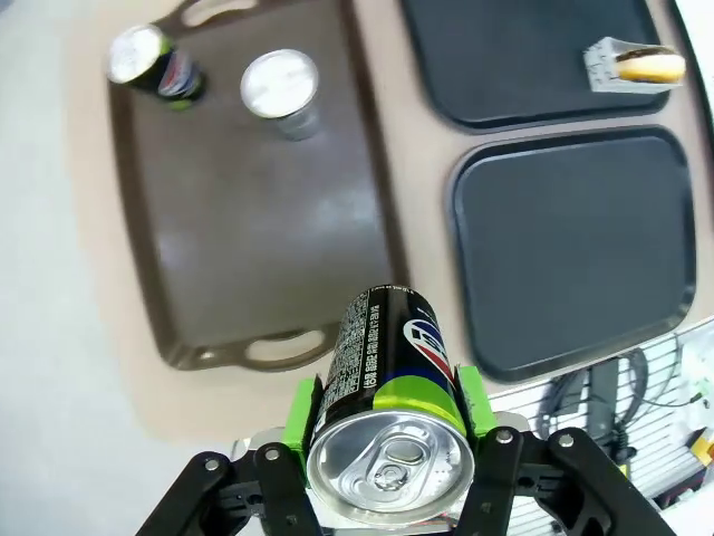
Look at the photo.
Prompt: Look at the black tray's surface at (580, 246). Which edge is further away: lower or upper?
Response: lower

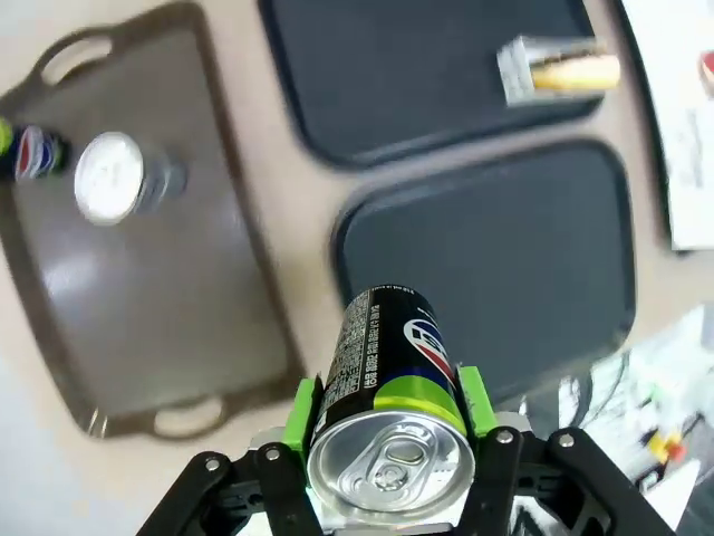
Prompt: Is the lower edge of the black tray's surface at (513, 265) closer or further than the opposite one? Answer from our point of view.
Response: further

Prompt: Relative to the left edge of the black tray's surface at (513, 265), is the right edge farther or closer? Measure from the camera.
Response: farther

